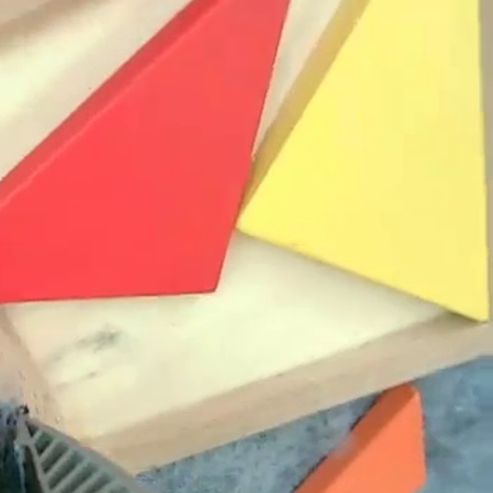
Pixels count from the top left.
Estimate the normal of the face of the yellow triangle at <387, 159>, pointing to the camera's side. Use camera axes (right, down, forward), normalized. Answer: (0.32, 0.44, -0.84)
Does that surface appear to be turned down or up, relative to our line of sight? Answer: Down.
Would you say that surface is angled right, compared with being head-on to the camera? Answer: Yes.
